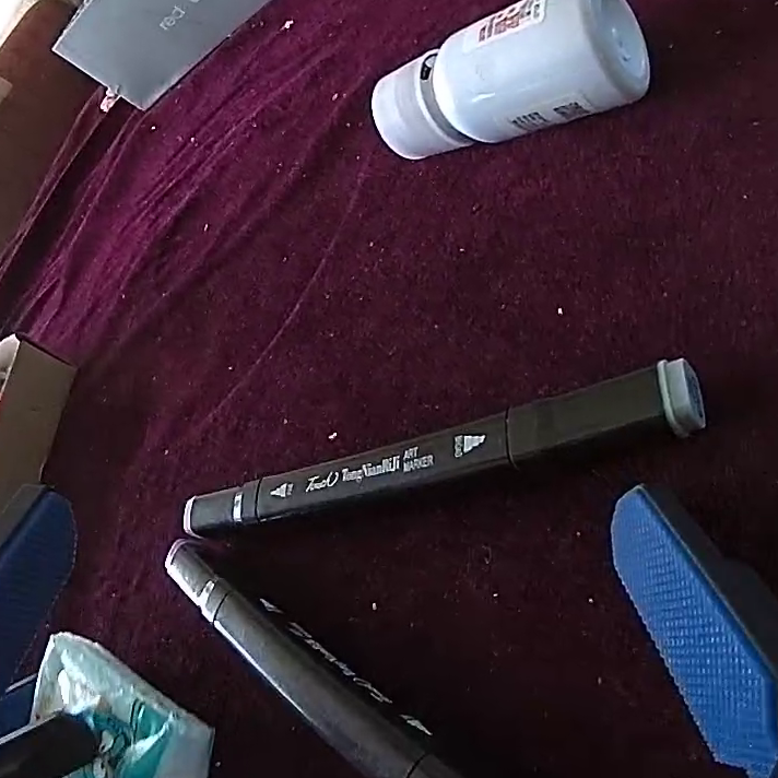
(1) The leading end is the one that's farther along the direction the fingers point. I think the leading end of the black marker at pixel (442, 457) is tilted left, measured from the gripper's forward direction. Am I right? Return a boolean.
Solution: true
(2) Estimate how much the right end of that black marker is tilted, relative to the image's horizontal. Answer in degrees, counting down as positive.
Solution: -15
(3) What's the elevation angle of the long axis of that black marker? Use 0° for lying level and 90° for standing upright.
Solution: 1 degree
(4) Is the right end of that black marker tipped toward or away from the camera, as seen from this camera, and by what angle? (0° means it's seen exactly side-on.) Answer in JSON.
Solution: {"direction": "toward", "degrees": 38}
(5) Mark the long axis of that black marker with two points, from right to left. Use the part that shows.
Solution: (698, 379) and (181, 517)
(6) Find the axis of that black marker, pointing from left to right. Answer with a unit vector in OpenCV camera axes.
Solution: x=0.78, y=-0.27, z=-0.57
